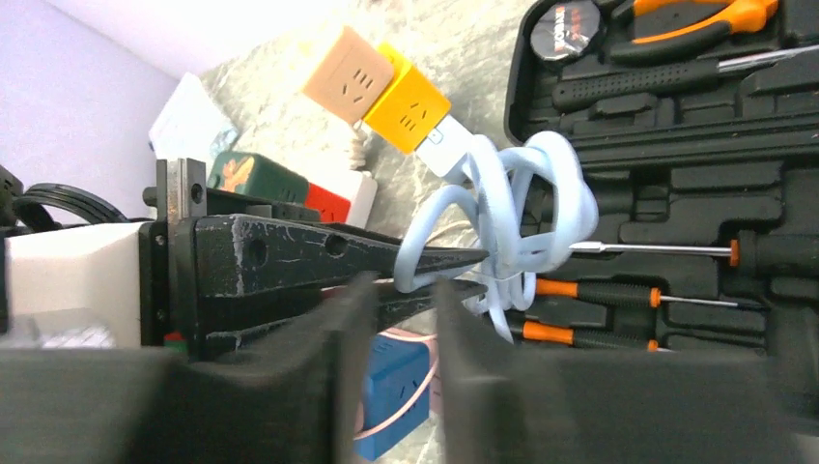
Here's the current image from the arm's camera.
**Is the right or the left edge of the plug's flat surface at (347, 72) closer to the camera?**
the left edge

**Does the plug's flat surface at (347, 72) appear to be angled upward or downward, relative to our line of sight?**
downward

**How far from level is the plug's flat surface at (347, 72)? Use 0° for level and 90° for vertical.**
87 degrees

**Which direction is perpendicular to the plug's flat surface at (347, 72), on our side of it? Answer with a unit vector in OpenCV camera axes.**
(0.46, 0.59, -0.67)

